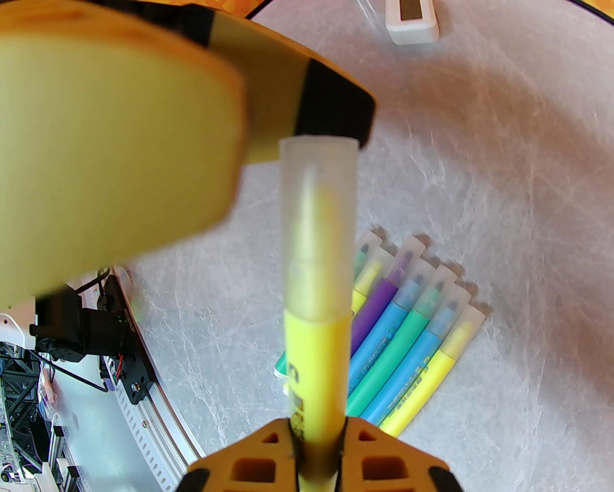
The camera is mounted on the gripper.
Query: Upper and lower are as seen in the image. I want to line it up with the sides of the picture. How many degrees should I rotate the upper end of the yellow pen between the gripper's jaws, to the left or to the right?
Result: Turn it right by 1 deg.
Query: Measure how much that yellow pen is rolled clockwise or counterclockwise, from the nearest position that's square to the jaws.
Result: CCW by 1 deg.
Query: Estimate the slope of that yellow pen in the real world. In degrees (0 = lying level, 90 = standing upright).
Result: 29 deg.
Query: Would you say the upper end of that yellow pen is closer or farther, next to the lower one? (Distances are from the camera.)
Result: Closer.
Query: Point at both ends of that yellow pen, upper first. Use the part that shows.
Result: (x=316, y=136) and (x=319, y=491)
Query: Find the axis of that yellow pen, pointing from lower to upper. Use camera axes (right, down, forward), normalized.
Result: x=-0.02, y=-0.97, z=-0.25
